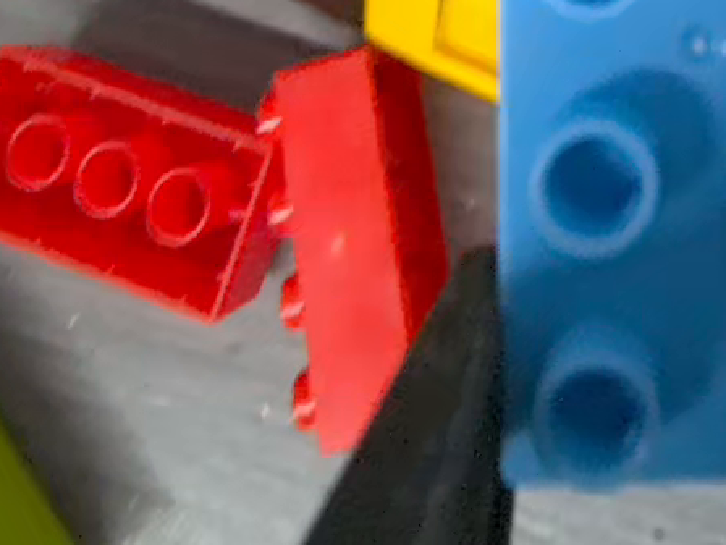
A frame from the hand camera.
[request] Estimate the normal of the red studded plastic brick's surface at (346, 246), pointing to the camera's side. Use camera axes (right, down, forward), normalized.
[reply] [-0.31, 0.17, -0.93]
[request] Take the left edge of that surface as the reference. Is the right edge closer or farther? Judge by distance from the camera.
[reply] closer
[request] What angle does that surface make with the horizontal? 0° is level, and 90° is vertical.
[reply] 1 degree
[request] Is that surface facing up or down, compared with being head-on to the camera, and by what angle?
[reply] down by 9 degrees
